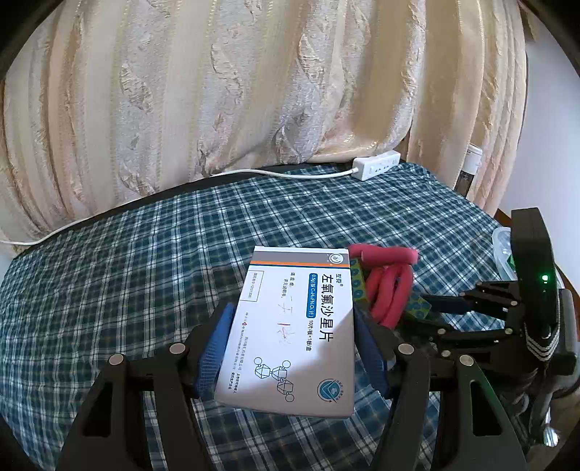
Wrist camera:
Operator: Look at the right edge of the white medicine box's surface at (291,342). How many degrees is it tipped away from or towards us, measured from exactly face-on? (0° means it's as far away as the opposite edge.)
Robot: 4° towards us
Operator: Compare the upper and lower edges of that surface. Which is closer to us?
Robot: The lower edge
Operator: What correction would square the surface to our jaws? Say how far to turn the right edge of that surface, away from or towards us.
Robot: Turn it 4° away from us
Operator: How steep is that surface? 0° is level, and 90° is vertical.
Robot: 5°
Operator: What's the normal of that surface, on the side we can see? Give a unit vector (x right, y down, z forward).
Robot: x=-0.07, y=-0.75, z=-0.66
